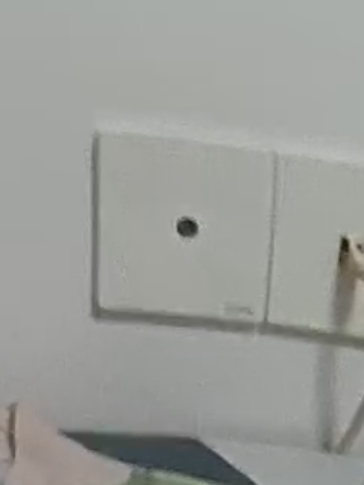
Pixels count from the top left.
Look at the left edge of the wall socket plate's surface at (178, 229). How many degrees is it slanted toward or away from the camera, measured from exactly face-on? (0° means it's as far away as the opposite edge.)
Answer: 16 degrees toward
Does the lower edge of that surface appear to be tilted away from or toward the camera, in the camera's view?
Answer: away
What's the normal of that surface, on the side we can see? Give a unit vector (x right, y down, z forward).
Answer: [0.27, 0.24, -0.93]
